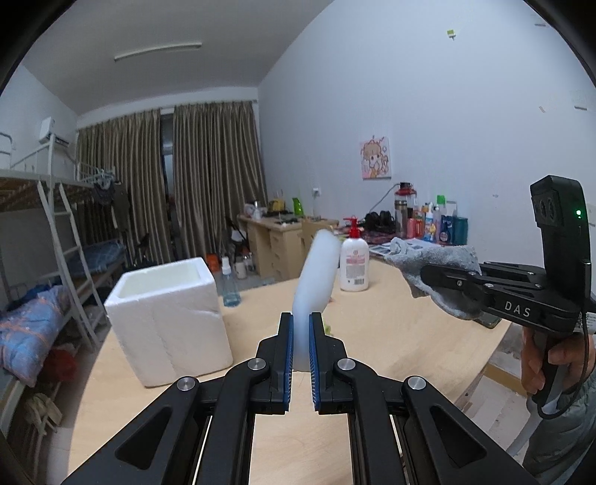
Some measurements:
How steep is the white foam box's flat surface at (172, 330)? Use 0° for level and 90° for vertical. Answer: 90°
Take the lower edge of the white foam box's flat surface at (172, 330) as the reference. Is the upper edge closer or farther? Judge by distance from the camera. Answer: closer
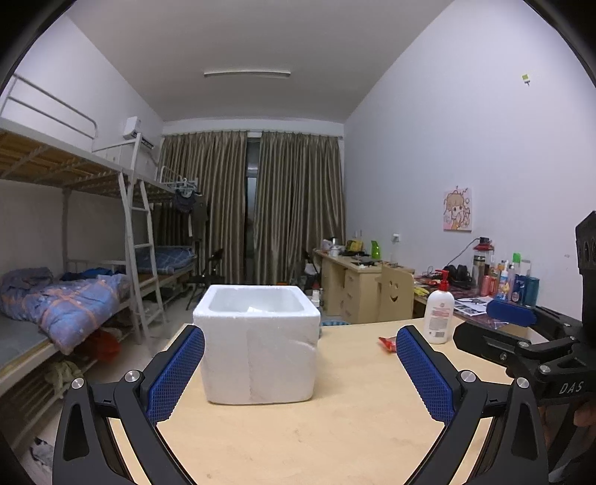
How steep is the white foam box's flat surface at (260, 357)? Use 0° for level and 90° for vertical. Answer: 90°
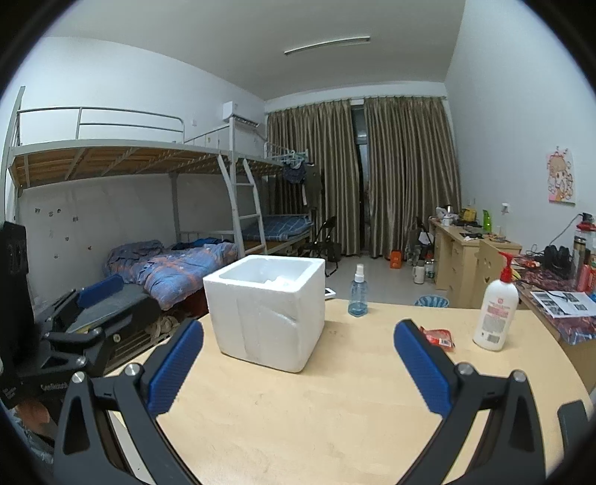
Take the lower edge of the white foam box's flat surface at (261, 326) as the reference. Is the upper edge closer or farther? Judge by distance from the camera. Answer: closer
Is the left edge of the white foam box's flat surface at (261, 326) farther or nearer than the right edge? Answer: farther
